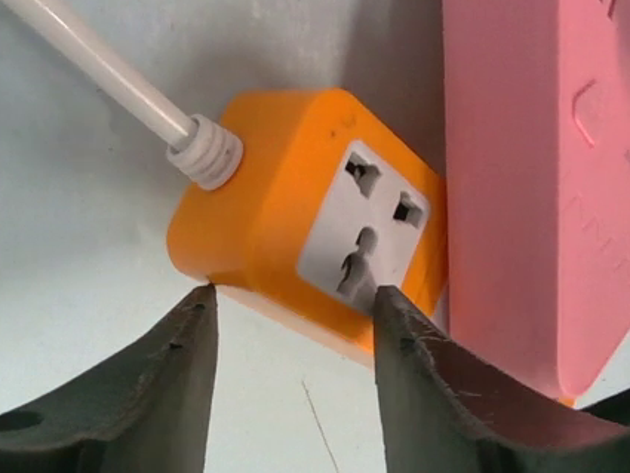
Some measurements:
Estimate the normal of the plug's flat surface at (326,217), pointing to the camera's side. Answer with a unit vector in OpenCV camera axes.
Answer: [0.65, 0.15, -0.74]
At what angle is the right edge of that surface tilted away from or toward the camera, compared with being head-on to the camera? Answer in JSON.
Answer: {"direction": "away", "degrees": 42}
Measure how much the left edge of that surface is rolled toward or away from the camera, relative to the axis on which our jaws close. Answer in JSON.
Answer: {"direction": "toward", "degrees": 40}
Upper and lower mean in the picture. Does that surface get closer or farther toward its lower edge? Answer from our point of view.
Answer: farther
